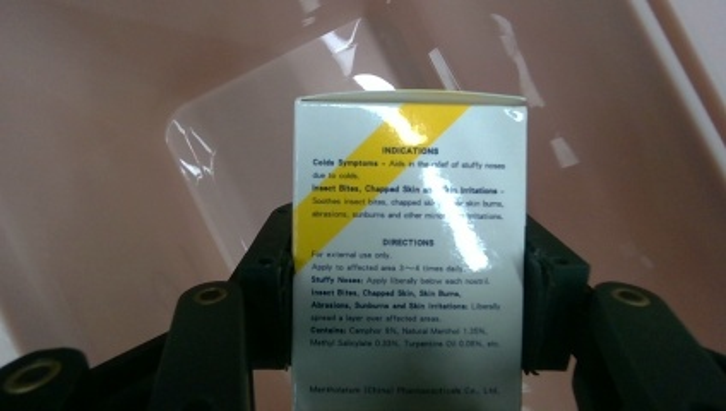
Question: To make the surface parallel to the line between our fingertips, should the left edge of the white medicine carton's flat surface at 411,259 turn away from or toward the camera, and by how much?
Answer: 0°.

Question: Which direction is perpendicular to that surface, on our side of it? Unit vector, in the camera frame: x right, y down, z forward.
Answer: x=0.00, y=0.00, z=-1.00

